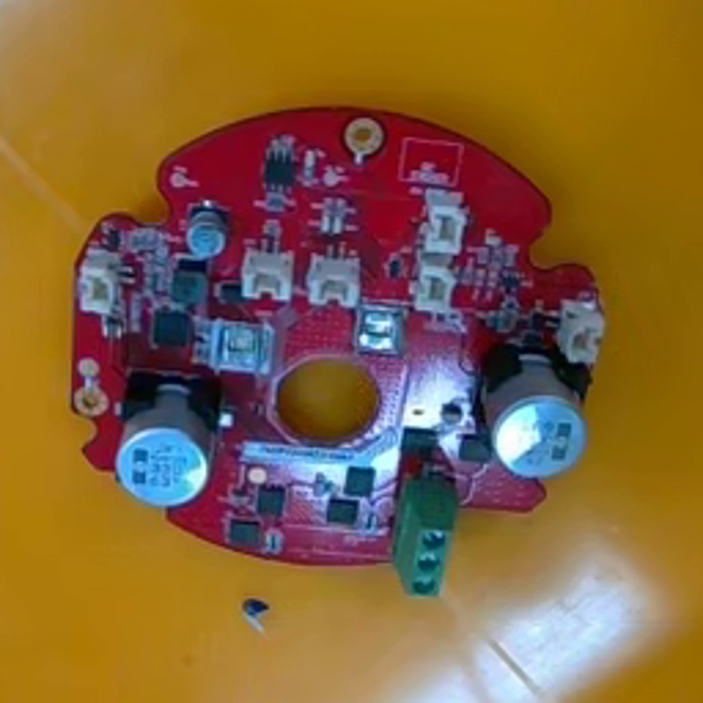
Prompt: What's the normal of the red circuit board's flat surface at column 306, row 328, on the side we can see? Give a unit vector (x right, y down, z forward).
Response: (0.04, 0.49, -0.87)

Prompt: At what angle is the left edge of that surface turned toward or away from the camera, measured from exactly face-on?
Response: 0 degrees.

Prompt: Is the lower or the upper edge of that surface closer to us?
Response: Upper.

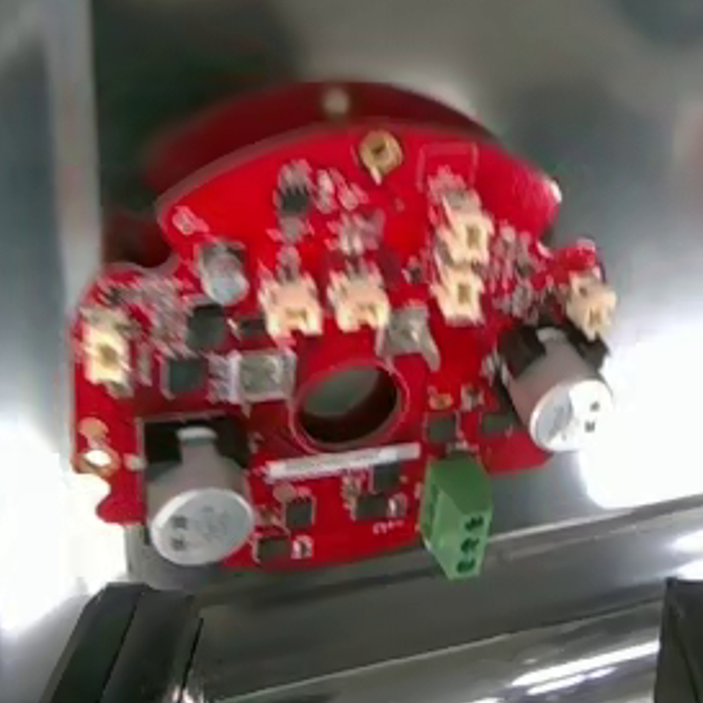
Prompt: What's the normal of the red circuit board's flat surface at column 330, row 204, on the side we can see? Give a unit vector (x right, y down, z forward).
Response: (0.25, 0.59, -0.77)

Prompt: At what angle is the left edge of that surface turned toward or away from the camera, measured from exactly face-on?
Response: 15 degrees toward.

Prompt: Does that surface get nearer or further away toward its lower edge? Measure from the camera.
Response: Further away.

